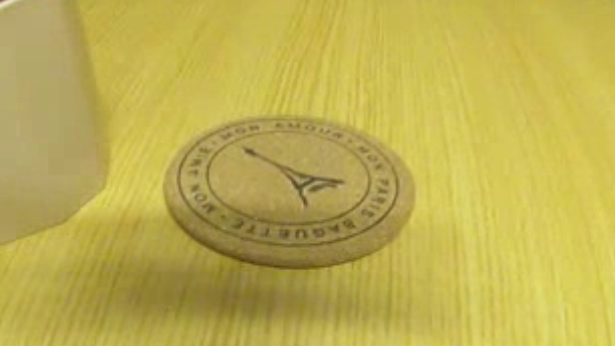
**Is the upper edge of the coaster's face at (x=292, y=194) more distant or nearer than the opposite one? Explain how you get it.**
Normal (right, down, forward): (0.04, -0.78, -0.63)
Result: More distant

